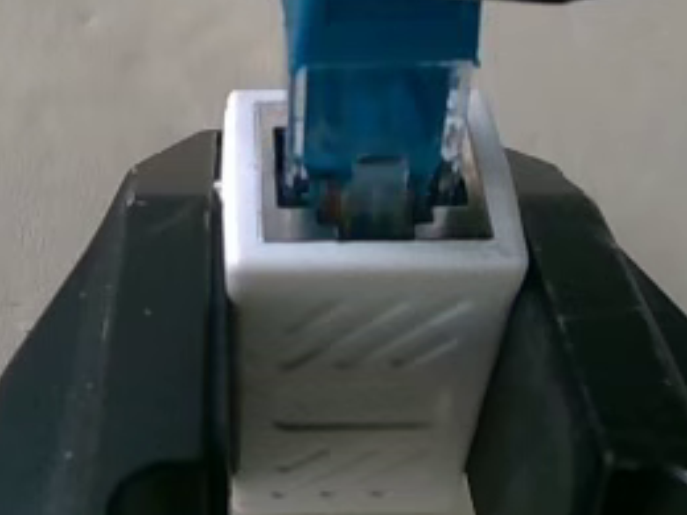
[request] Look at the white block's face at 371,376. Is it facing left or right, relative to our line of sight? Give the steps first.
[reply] Normal (right, down, forward): x=0.08, y=0.68, z=-0.73
Result: right
